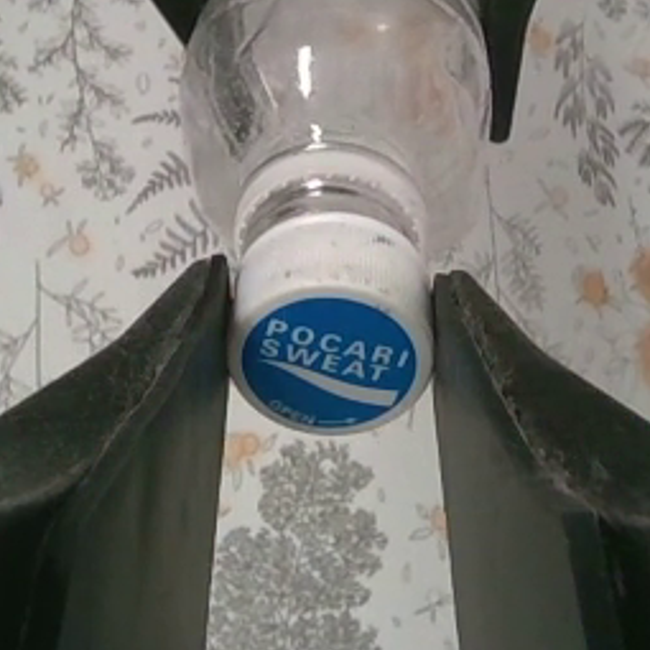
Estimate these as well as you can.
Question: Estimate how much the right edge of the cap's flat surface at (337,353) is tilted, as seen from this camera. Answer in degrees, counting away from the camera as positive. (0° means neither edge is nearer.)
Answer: -2

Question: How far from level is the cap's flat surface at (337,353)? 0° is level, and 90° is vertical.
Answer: 54°

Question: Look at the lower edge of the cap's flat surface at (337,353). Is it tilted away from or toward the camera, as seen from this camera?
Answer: Away

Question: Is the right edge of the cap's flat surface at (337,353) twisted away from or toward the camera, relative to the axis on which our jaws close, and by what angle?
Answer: Toward by 1°

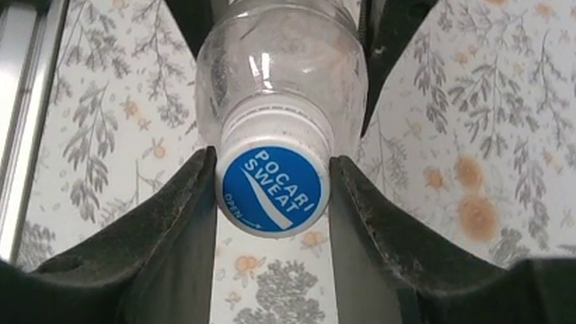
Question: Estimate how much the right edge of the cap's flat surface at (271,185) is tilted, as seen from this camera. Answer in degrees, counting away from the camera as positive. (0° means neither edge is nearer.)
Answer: -4

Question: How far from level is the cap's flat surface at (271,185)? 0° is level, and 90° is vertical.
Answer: 44°

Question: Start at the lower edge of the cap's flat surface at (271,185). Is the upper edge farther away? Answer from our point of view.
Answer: No

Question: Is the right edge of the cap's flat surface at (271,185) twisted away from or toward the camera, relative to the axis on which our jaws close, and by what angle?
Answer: Toward by 2°

